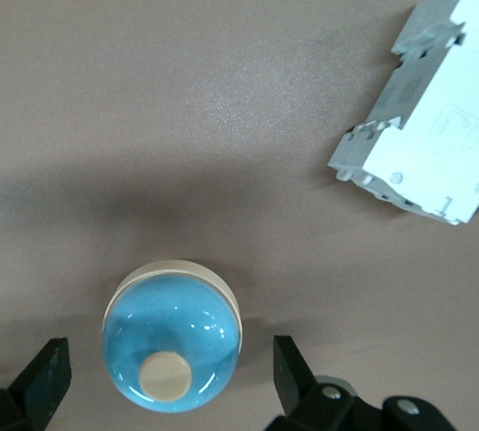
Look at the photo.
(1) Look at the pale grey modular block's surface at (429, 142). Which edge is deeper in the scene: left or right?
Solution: right
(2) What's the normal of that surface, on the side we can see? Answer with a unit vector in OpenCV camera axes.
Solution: (0.12, 0.16, -0.98)
